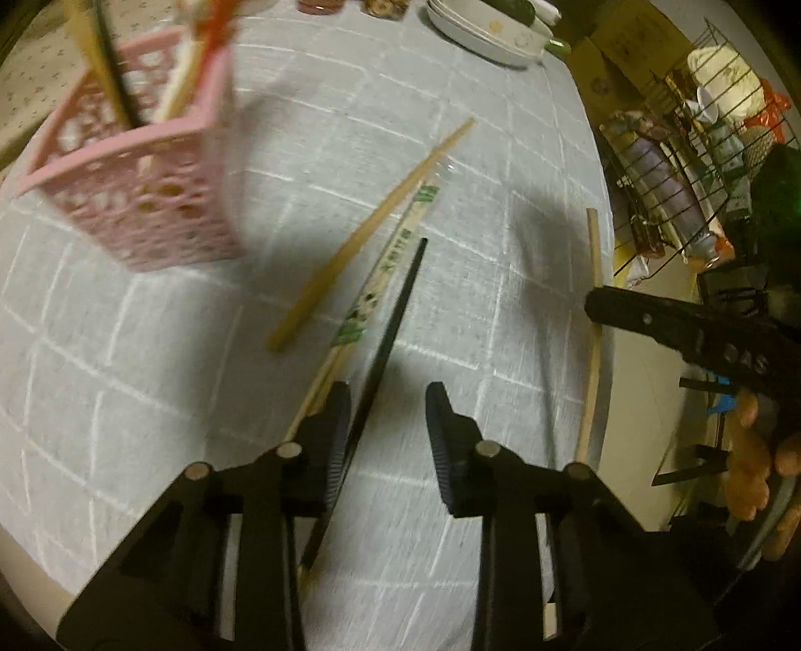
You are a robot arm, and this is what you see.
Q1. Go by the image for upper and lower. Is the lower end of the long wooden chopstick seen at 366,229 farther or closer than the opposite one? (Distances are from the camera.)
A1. closer

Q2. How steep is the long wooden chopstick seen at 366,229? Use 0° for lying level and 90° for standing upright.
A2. 0 deg

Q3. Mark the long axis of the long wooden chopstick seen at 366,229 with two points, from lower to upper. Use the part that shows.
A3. 268,349 and 473,119

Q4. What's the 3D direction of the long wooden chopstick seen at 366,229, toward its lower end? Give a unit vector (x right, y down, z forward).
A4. x=-0.53, y=0.78, z=-0.33

